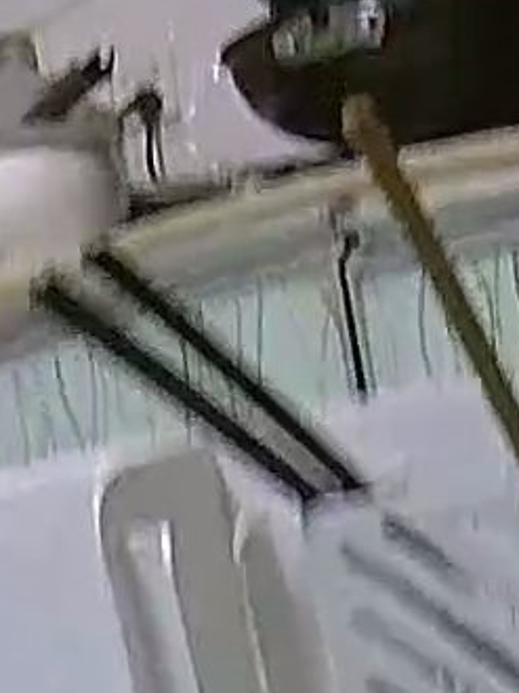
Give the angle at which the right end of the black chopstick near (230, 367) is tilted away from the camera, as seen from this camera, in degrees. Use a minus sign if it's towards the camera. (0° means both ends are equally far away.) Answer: 0
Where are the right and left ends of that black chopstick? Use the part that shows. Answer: (362, 493) and (93, 248)
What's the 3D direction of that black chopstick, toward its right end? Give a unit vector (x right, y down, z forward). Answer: [0.70, 0.72, 0.00]
